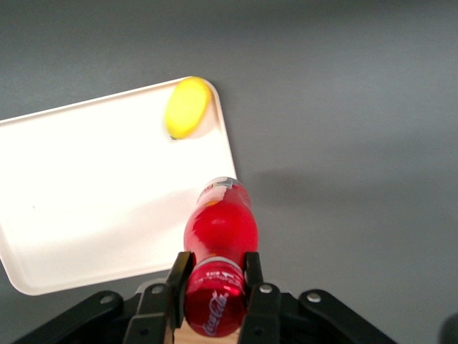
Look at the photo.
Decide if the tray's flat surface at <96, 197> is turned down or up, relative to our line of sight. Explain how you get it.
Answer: Normal (right, down, forward): x=-0.01, y=0.17, z=-0.99
Result: down
